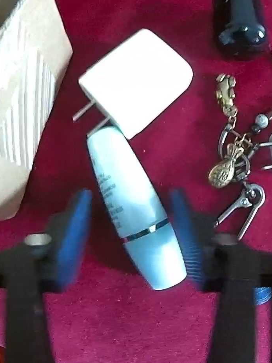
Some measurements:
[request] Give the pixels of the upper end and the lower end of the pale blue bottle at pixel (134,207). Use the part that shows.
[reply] (99,126) and (171,287)
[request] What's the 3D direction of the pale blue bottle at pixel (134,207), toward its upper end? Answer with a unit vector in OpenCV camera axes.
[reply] (-0.40, -0.91, 0.10)
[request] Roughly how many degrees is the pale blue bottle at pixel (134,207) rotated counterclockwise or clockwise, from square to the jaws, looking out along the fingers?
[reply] Counterclockwise by 28°.
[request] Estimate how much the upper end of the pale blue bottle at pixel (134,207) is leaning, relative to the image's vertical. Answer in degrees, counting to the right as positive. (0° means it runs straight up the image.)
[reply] -24
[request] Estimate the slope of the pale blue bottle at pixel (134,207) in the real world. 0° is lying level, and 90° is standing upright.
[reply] 4°.
